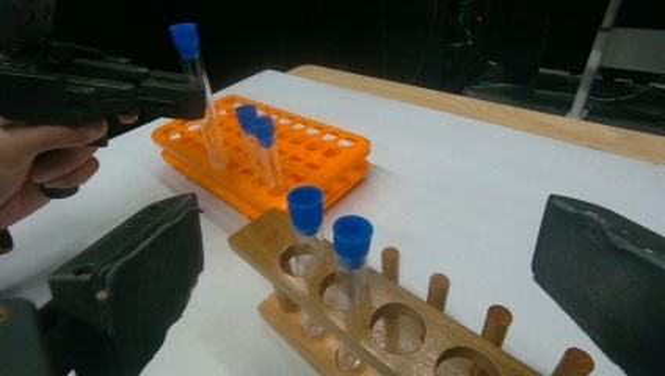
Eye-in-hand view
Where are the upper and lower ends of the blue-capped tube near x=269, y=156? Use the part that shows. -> x=260, y=116 and x=278, y=195
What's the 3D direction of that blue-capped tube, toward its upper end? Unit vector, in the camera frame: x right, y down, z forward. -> [-0.04, -0.72, -0.70]
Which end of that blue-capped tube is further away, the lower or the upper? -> The lower end
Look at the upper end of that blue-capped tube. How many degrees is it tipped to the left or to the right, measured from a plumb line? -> 2 deg to the right
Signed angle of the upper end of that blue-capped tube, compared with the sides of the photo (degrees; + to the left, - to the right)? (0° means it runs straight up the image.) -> 12
